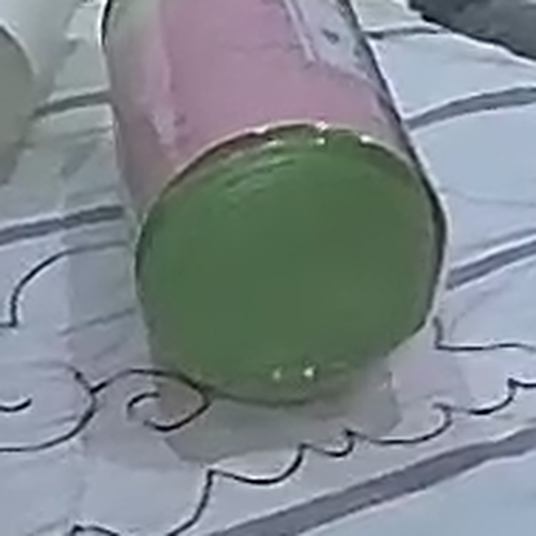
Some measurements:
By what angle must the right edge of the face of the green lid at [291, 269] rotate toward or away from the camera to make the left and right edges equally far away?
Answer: Turn it toward the camera by 10 degrees.
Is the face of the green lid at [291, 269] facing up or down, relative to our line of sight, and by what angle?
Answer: Down by 27 degrees.
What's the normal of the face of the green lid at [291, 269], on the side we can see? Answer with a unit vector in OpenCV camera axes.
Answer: [0.14, 0.45, -0.88]
